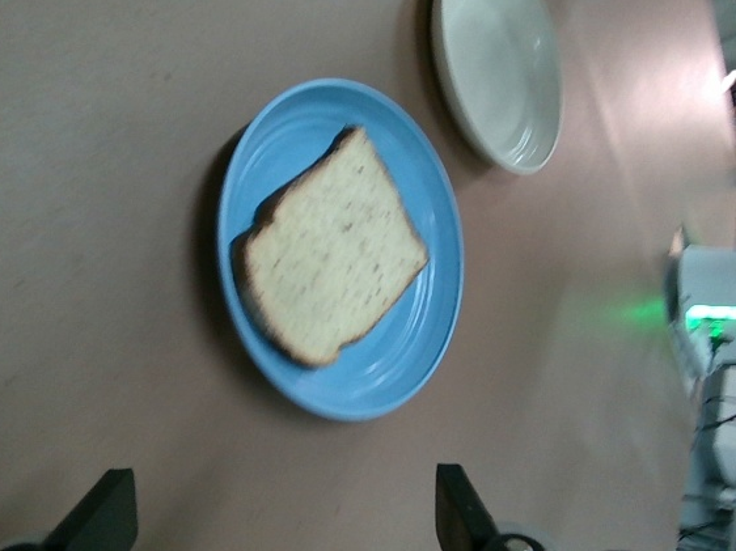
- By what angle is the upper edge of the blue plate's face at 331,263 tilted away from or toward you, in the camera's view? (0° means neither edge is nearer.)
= 4 degrees away
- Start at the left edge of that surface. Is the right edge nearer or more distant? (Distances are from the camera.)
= more distant
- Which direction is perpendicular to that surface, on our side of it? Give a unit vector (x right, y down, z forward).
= [0.70, -0.03, -0.71]
